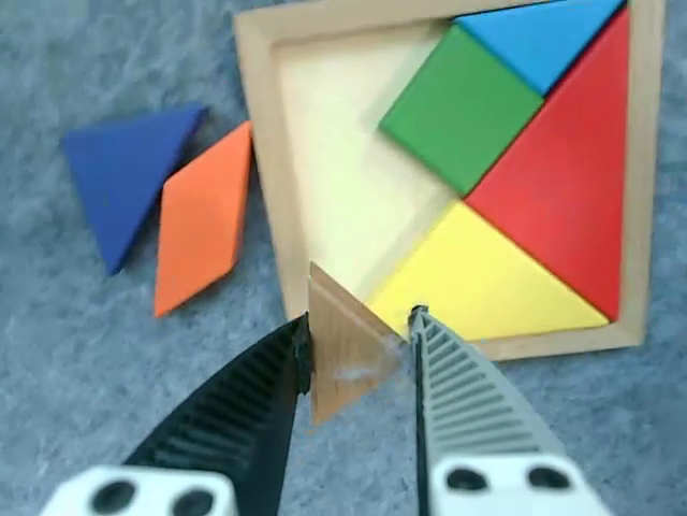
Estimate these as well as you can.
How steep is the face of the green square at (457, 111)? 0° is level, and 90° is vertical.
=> 1°
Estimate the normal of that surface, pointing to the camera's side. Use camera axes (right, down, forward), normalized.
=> (-0.06, 0.28, -0.96)
